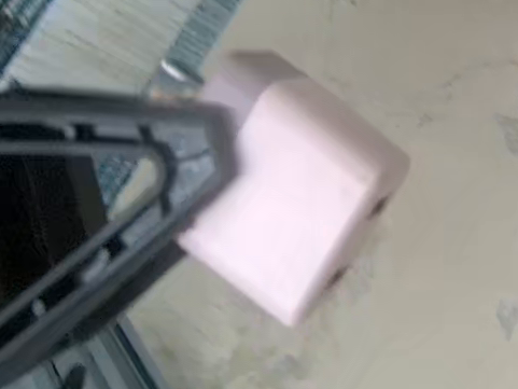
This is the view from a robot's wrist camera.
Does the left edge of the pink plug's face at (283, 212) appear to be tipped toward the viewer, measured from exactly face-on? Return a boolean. false
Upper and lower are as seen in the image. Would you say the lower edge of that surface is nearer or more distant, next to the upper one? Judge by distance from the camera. more distant
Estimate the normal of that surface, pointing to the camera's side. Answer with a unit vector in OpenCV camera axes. [-0.42, 0.17, -0.89]
